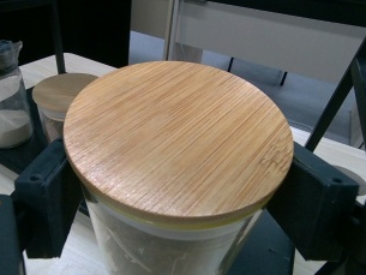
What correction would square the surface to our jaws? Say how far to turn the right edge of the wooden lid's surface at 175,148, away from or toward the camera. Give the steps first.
Normal (right, down, forward): x=0.16, y=-0.71, z=-0.69
Line between the fingertips: x=0.99, y=0.00, z=0.15
Result: Turn it toward the camera by 3°
